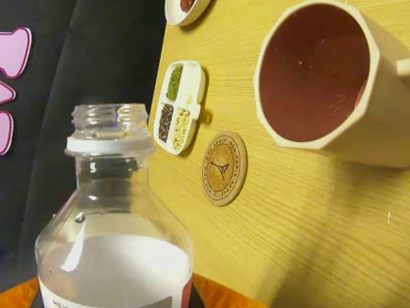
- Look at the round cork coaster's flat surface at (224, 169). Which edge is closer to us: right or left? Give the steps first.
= Normal (right, down, forward): [-0.82, -0.19, -0.54]
Result: the right edge
